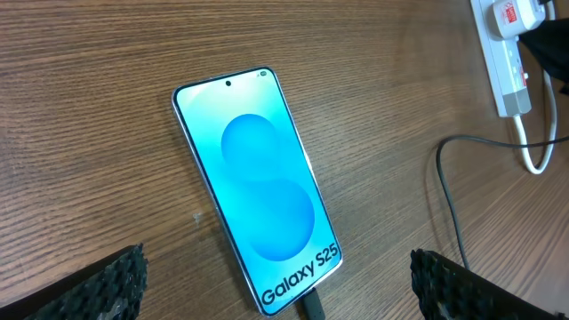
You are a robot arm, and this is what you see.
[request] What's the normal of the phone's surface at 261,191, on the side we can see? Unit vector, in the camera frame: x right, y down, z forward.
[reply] x=0.50, y=-0.10, z=-0.86
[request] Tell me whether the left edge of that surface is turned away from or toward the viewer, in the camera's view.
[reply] toward
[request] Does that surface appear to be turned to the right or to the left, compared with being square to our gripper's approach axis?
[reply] right
